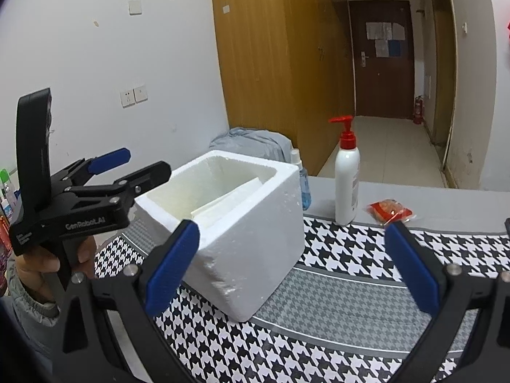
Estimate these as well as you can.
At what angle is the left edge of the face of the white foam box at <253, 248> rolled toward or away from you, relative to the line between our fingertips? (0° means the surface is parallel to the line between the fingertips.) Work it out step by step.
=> Normal (right, down, forward): (0.76, 0.22, -0.62)
Line between the fingertips: (0.99, 0.01, -0.16)
Result: 58° toward me
